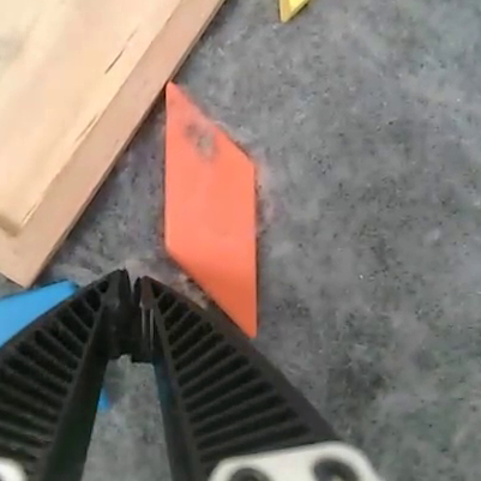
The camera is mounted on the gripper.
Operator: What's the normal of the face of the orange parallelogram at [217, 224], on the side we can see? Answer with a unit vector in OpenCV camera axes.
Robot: (0.14, 0.01, -0.99)
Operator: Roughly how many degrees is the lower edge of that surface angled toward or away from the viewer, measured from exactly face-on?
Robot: Toward by 1 deg.
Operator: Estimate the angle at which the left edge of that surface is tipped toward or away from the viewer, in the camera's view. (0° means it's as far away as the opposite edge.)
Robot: Toward by 6 deg.
